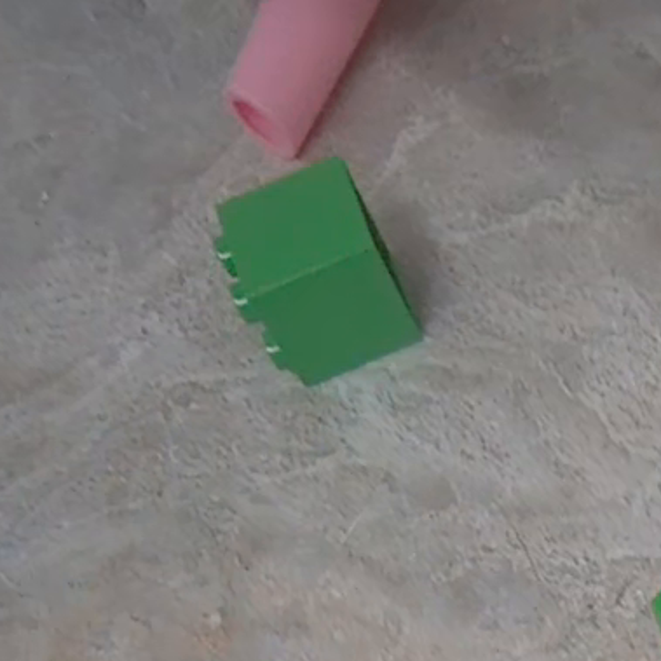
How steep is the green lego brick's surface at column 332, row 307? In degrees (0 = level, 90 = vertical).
89°.
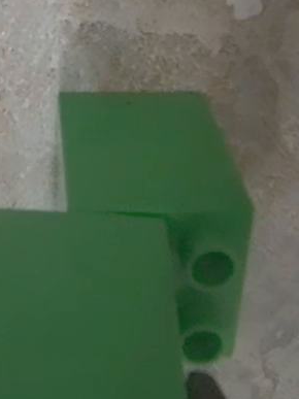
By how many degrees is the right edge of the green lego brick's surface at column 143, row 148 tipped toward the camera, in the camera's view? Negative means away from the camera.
-4
